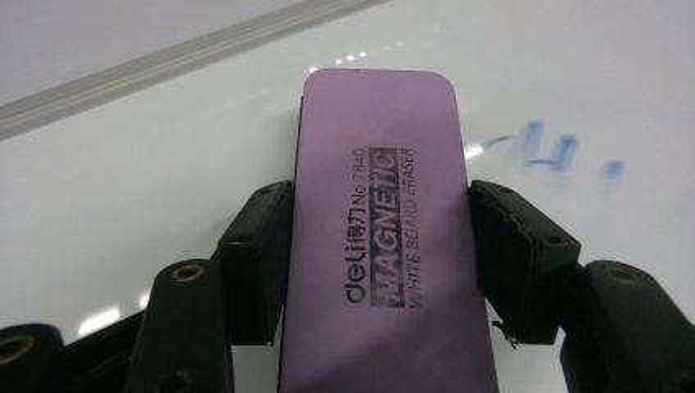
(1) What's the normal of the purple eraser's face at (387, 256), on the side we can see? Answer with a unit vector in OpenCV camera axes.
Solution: (0.03, -0.41, -0.91)
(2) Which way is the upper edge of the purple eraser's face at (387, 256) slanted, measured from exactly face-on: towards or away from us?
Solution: Away from us.
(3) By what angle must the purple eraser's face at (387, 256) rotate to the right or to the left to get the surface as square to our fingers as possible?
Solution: Turn it 2 deg to the left.
